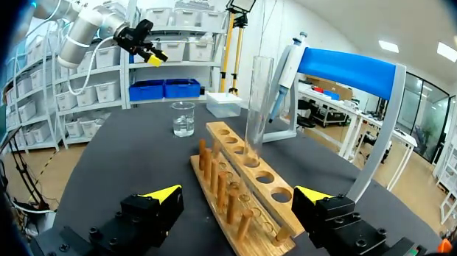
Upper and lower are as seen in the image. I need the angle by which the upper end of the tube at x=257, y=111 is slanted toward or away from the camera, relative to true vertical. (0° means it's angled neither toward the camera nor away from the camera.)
2° toward
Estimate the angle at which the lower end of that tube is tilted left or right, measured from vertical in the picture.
7° left
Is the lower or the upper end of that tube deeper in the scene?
lower
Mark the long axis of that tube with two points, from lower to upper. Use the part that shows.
x=250, y=166 and x=264, y=56
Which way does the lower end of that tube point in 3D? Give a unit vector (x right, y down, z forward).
[-0.05, 0.90, 0.43]
